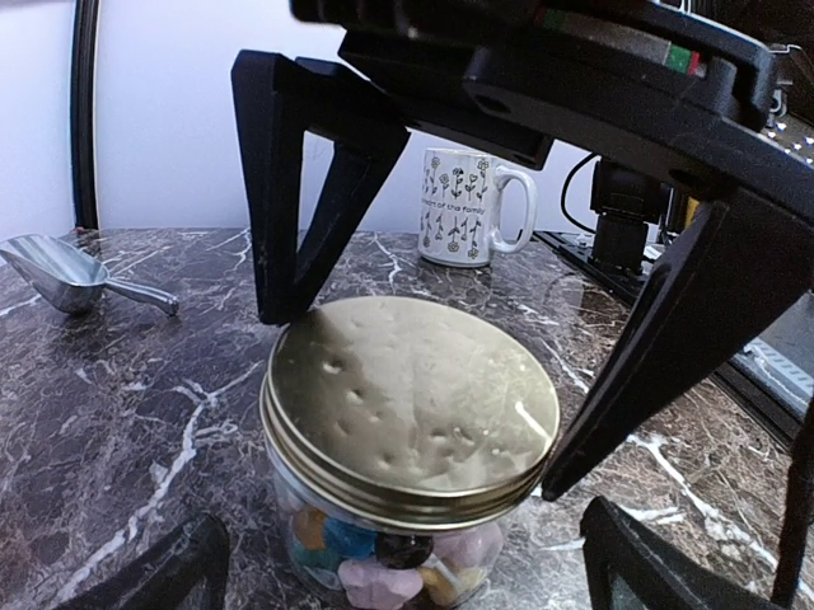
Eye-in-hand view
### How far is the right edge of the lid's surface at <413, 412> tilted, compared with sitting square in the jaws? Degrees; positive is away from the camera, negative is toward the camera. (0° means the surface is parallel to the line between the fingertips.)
10

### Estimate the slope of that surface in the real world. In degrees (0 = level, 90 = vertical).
11°

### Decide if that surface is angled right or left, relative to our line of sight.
right

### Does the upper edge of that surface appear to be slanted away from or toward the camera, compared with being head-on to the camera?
away

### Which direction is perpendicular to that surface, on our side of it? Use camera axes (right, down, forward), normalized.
[0.16, -0.83, -0.53]

